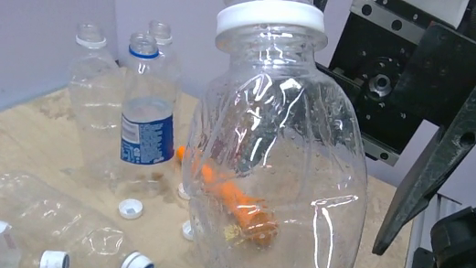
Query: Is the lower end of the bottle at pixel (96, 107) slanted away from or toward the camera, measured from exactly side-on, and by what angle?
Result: 24 deg away
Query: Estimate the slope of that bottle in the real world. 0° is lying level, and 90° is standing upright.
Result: 83 deg
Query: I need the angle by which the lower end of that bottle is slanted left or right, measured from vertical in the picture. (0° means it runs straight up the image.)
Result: 4 deg right
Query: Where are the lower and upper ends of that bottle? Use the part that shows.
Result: (101, 181) and (91, 23)
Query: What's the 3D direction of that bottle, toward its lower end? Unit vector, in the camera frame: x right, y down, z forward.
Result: [-0.18, 0.89, 0.41]
